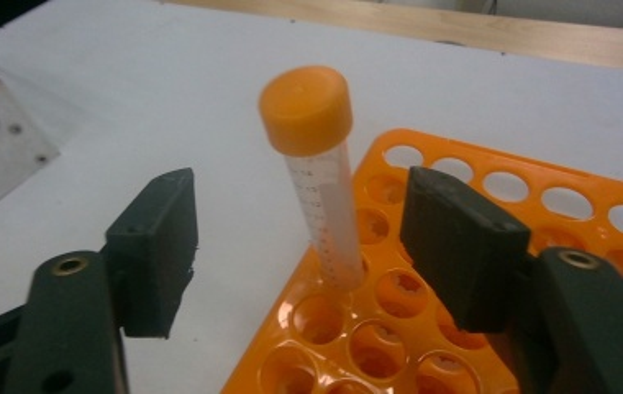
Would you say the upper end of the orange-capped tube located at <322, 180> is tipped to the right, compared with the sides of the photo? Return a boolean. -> false
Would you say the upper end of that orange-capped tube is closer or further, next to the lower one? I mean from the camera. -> closer
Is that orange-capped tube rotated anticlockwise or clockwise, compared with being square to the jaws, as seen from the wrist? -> anticlockwise
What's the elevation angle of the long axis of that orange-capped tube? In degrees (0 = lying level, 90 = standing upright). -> 83 degrees
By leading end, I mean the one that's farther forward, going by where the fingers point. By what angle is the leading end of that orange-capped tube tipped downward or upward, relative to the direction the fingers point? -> downward by 58 degrees
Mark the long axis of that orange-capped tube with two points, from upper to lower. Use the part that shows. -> <293, 70> and <349, 290>
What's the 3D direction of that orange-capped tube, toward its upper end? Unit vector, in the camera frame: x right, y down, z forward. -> (-0.19, -0.62, -0.76)
